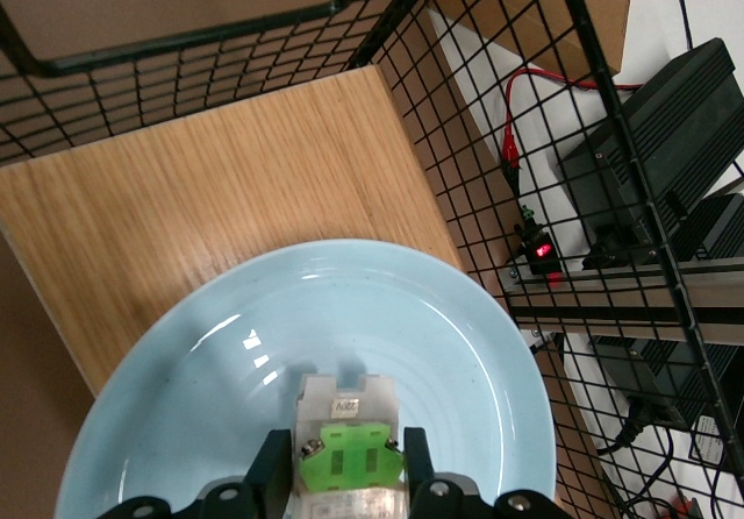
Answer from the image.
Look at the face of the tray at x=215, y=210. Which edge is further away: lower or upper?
The upper edge.
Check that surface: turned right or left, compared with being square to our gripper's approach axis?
Right.
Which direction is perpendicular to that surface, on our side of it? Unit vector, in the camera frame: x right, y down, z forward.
[0.37, -0.09, -0.92]
